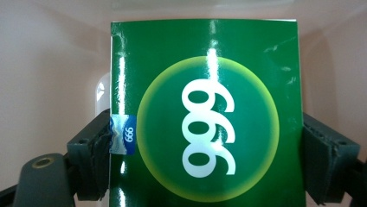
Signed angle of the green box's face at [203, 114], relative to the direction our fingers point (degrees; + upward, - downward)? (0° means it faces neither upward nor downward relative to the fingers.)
19
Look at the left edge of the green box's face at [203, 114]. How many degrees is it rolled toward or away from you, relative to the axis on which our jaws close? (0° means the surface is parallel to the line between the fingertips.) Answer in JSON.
{"direction": "away", "degrees": 1}
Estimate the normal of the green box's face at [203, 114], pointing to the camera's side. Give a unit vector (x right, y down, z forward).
[-0.01, -0.04, -1.00]
